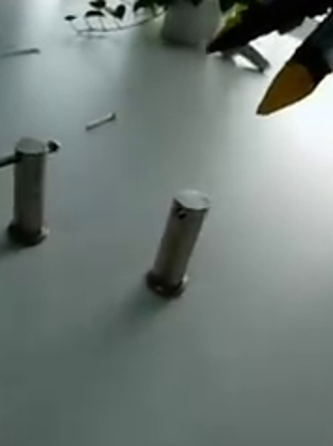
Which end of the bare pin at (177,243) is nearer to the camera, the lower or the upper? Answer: Upper.
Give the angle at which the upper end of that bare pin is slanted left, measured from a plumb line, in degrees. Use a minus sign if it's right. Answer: 1
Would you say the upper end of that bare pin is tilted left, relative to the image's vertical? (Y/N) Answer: N
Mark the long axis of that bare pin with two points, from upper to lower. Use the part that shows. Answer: (194,190) and (161,296)
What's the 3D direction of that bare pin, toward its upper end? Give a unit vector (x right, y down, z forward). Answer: (0.21, -0.76, -0.61)
